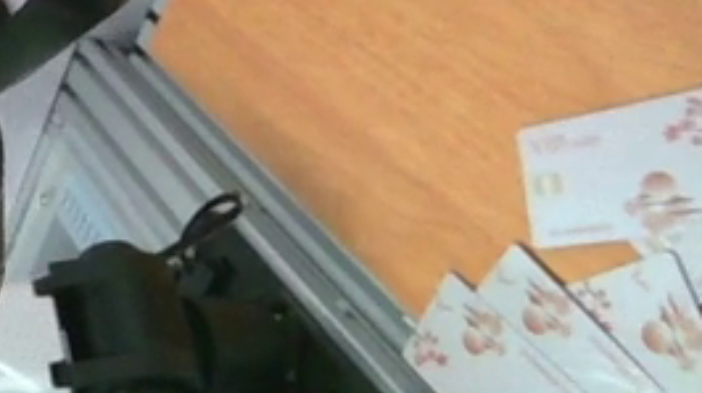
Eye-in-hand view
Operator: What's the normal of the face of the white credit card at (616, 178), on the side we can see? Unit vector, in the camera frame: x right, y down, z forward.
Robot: [-0.71, -0.06, -0.70]
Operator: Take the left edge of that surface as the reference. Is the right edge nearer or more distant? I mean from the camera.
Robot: Nearer
